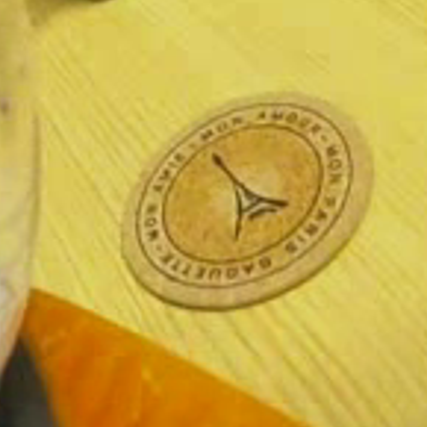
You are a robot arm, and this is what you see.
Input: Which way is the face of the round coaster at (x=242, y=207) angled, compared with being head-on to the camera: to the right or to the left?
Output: To the left.
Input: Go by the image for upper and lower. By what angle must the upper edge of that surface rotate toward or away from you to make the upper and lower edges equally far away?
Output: Turn it 36° toward me.
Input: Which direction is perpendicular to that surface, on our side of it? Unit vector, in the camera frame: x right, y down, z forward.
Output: x=-0.41, y=-0.54, z=-0.73
